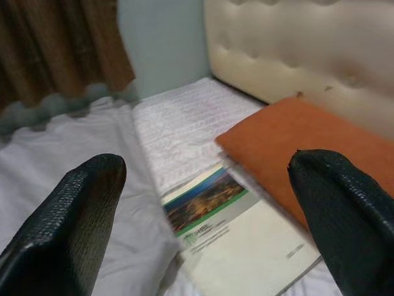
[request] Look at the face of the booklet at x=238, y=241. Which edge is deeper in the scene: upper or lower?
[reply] upper
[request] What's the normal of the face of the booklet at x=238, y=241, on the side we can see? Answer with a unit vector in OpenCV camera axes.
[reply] (-0.14, -0.80, -0.58)
